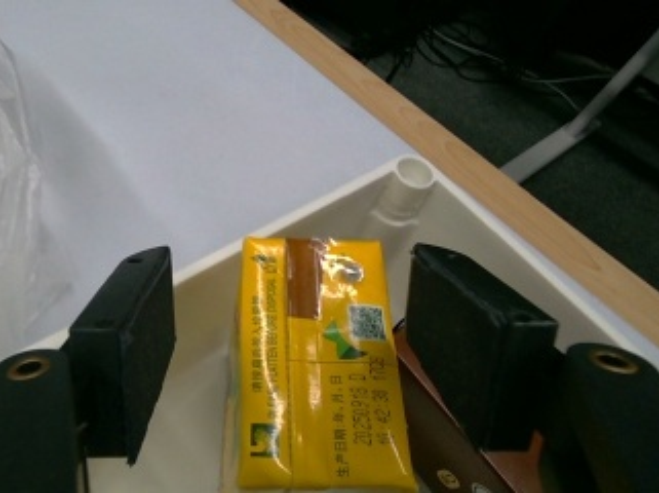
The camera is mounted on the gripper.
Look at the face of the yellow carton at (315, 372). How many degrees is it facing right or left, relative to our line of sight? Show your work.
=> Normal (right, down, forward): x=0.22, y=-0.52, z=-0.82
Result: 12 degrees right
